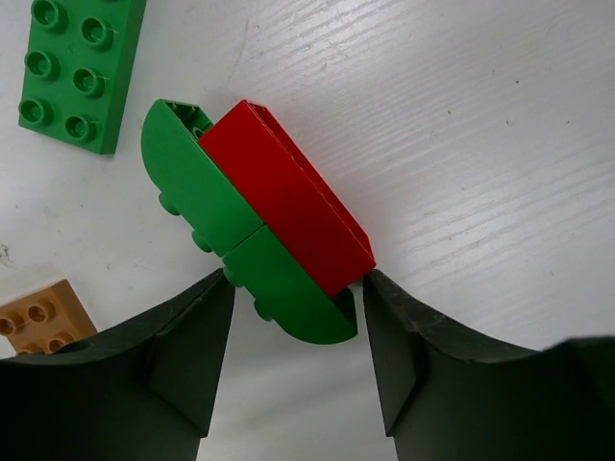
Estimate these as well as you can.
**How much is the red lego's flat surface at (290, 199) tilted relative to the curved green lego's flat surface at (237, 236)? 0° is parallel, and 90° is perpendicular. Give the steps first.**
Normal (right, down, forward): (-0.05, 0.20, -0.98)
Other normal: (-0.11, 0.26, -0.96)
Result: 5°

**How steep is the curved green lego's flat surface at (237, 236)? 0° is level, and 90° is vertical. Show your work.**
Normal (right, down, forward): (-0.11, 0.26, -0.96)
Up: (-0.07, 0.24, -0.97)
Result: 3°

